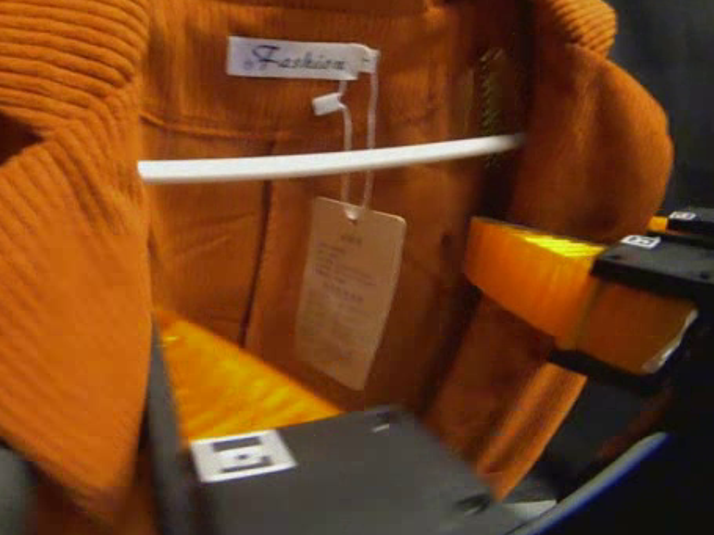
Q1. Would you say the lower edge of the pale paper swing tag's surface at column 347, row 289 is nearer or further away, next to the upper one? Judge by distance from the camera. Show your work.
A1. Normal (right, down, forward): (-0.37, 0.35, -0.86)
Result: further away

